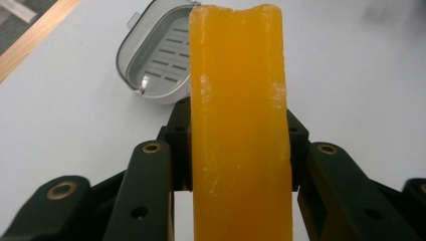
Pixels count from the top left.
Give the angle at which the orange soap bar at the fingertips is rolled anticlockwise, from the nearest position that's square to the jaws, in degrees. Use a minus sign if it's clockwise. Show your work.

Ends: upper (235,2); lower (242,240)
Axis, lower to upper (right, down, forward): x=-0.02, y=-1.00, z=0.10
Fingers: x=0.00, y=-0.30, z=0.95
Result: 1

